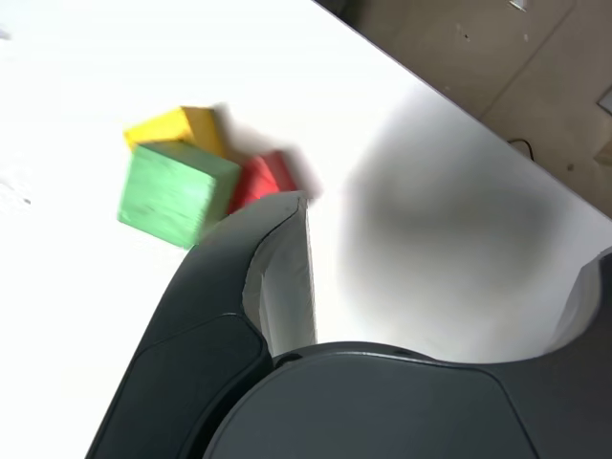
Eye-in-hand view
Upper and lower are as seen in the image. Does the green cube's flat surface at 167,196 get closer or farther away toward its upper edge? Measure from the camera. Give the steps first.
Normal (right, down, forward): x=-0.13, y=0.29, z=-0.95
Result: Closer.
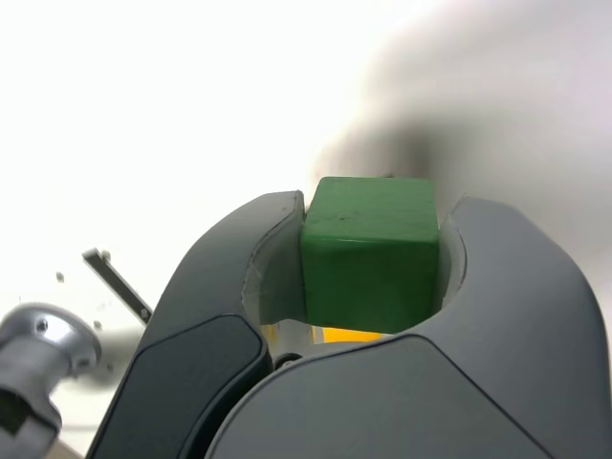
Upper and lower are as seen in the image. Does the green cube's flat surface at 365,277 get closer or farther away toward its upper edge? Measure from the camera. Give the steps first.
Normal (right, down, forward): x=-0.19, y=0.49, z=-0.85
Result: Closer.
